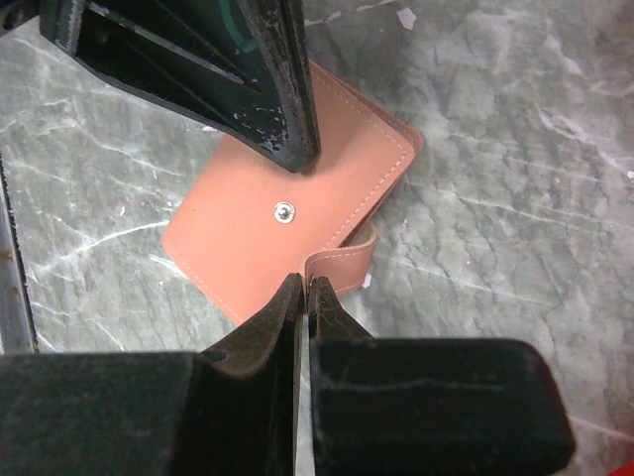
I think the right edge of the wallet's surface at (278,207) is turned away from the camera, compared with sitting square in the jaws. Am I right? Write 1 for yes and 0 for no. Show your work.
Normal (right, down, forward): [-0.28, 0.10, -0.96]
Line between the fingertips: [1.00, 0.01, -0.02]
Result: 0

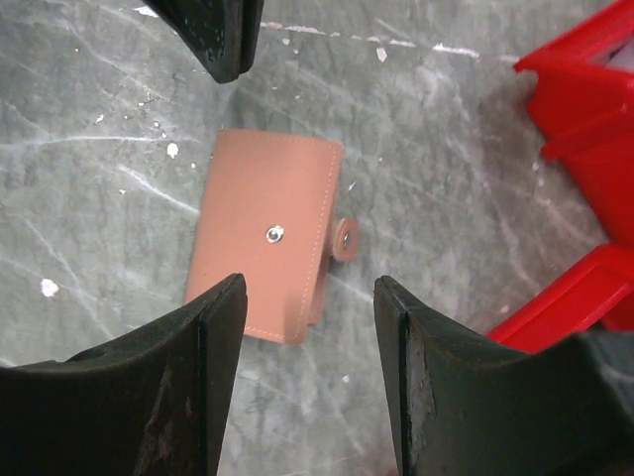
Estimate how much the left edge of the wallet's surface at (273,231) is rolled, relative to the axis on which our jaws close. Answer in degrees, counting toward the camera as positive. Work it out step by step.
Normal (right, down, forward): [-0.29, -0.08, -0.95]
Line between the fingertips: [1.00, 0.01, -0.02]
Result: -16

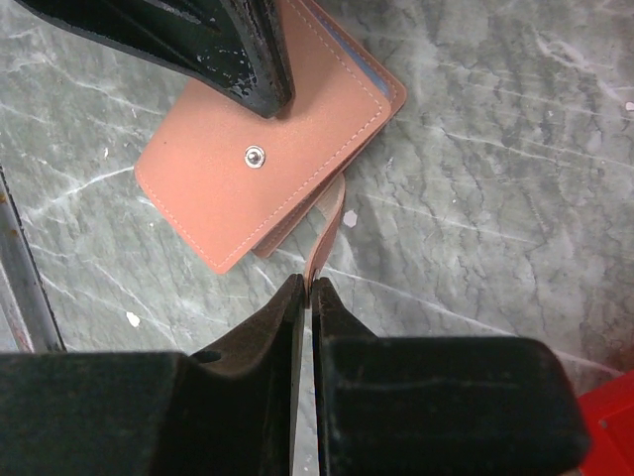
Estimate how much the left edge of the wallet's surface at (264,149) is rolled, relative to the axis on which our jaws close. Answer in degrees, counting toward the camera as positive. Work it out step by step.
Normal (right, down, forward): [-0.29, 0.25, -0.92]
Line between the fingertips: [1.00, 0.01, -0.02]
Result: -16

